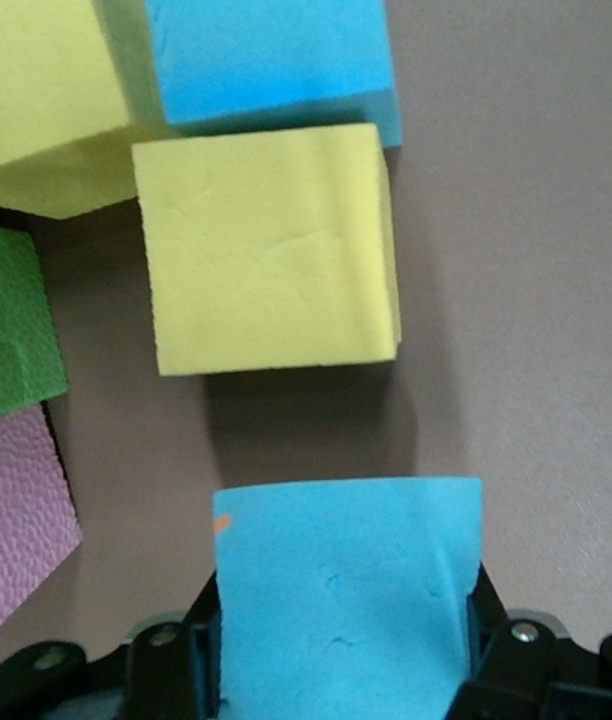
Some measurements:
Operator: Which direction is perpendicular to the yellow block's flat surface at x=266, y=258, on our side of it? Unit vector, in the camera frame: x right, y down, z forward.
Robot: [-0.19, 0.09, -0.98]
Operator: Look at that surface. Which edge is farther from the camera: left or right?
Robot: left
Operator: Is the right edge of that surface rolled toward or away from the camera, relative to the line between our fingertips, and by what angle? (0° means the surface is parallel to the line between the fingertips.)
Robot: toward by 3°
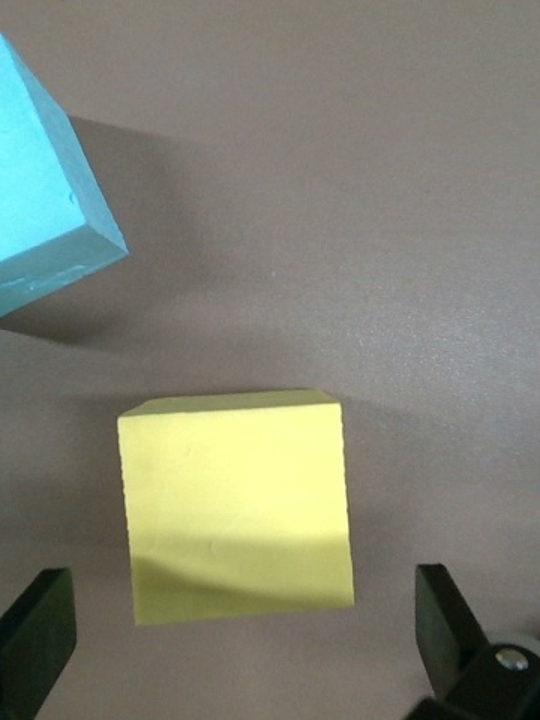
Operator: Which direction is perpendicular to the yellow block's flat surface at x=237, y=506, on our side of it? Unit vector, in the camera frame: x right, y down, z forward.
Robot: [0.03, 0.00, -1.00]
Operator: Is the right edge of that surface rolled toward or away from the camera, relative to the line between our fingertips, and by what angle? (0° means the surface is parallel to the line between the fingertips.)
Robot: away by 2°
